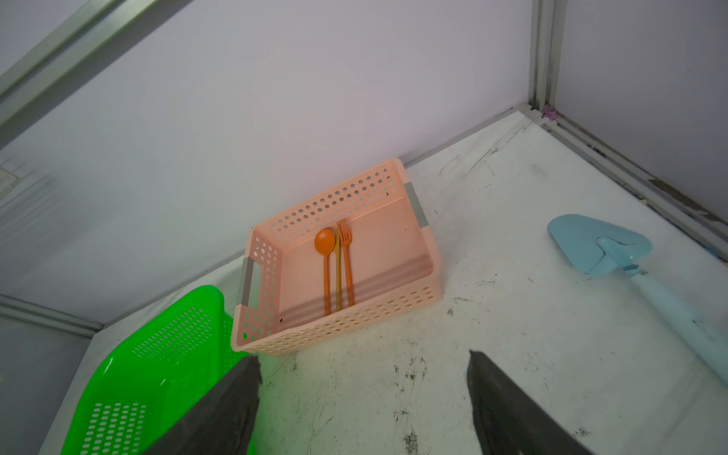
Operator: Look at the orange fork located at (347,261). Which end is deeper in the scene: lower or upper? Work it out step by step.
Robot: Ends: lower (351,306); upper (343,219)
Axis, upper to lower (right, down, forward): [0.12, 0.77, -0.63]
Result: Upper
